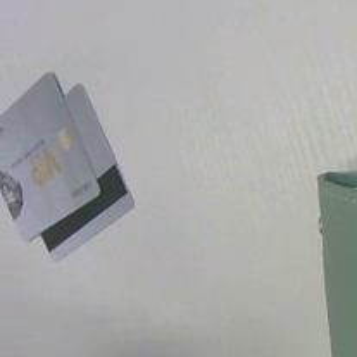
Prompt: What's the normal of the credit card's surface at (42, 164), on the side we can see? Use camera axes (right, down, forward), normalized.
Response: (-0.83, 0.15, -0.53)

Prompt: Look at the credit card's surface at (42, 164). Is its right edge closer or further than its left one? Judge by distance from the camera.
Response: Closer.

